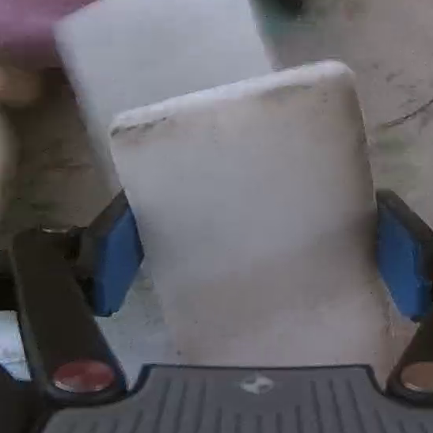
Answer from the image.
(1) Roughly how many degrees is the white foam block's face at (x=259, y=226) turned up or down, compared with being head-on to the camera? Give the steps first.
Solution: Normal (right, down, forward): [-0.08, 0.34, -0.94]
Result: down by 21°
